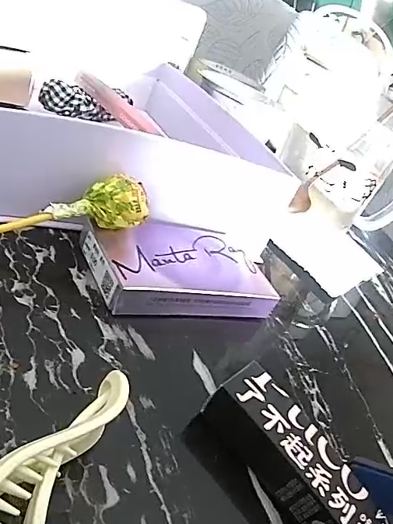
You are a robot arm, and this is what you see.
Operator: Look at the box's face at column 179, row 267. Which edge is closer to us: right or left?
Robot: Left.
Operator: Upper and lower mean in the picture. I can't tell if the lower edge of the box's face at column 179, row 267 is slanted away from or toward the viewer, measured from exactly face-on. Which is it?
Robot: Toward.
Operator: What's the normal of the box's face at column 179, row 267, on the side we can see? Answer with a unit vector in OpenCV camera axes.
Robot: x=0.42, y=-0.76, z=-0.50
